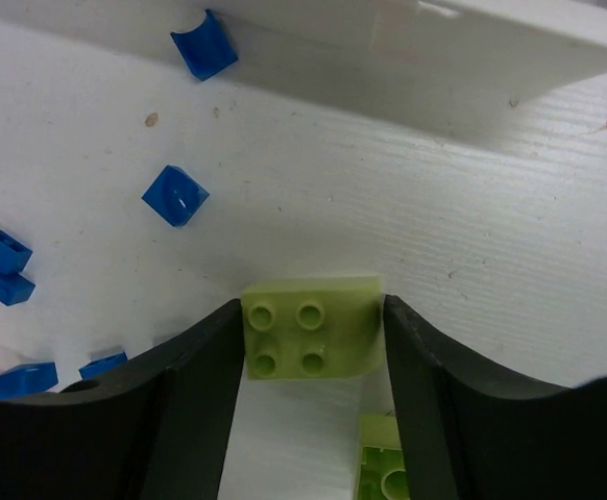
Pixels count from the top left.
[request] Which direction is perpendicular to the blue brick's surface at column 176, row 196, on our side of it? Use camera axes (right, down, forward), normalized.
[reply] x=0.15, y=0.15, z=-0.98
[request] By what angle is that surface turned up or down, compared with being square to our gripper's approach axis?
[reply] 40° up
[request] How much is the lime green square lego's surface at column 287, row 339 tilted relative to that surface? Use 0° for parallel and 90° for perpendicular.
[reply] 11°
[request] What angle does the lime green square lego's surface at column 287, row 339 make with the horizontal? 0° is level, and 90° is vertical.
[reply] 5°
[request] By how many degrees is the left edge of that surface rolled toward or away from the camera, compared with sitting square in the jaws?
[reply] 1° toward the camera
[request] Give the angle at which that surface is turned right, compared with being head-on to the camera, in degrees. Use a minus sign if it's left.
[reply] -5
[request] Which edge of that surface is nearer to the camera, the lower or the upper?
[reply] the upper edge
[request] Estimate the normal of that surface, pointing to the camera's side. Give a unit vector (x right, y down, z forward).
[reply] x=-0.05, y=0.15, z=-0.99
